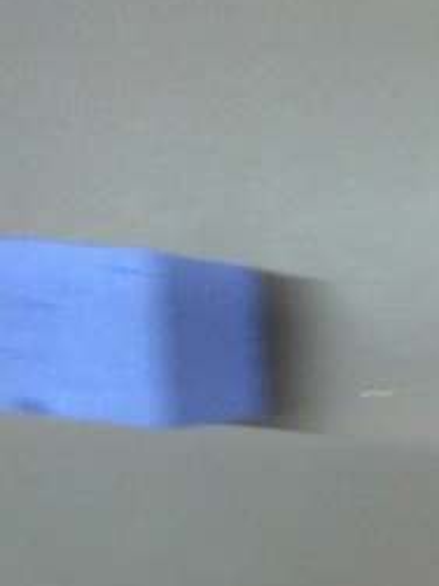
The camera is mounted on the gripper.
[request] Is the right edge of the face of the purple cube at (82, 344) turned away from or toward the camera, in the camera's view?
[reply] toward
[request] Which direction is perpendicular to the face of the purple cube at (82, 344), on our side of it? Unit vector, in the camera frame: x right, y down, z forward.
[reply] x=-0.52, y=-0.01, z=-0.85
